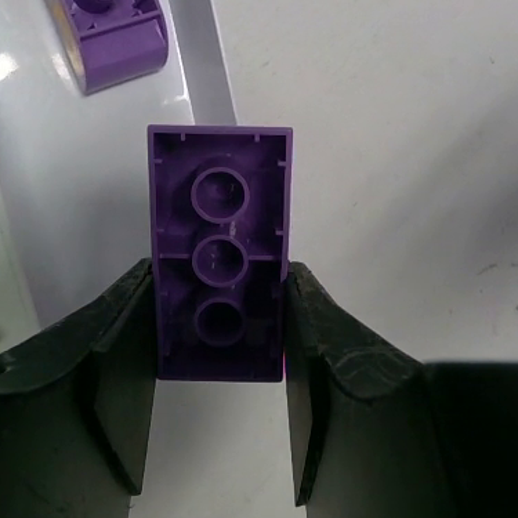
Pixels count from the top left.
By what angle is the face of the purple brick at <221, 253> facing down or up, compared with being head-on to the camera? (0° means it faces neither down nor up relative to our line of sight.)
Down by 16 deg.
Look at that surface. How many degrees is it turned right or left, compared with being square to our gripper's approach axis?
Right by 4 deg.
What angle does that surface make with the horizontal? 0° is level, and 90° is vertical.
26 deg.
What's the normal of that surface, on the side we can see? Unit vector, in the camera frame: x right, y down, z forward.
(0.07, 0.28, -0.96)
